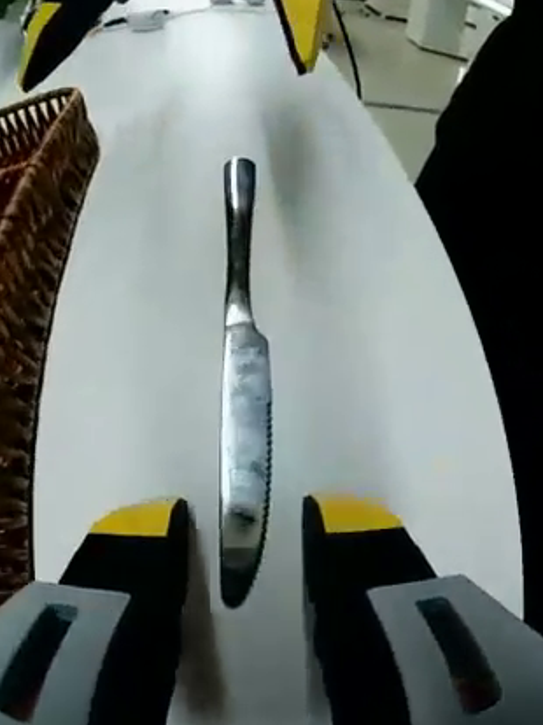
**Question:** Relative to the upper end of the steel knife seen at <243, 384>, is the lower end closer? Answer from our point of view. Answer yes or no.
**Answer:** yes

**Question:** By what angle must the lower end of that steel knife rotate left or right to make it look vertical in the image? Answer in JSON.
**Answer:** {"turn": "left", "degrees": 1}

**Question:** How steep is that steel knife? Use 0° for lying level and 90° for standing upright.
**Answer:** 1 degree

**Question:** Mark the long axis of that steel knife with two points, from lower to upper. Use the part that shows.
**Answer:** <245, 608> and <237, 158>

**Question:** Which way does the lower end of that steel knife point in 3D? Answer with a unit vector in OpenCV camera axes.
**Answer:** x=0.05, y=0.90, z=-0.42

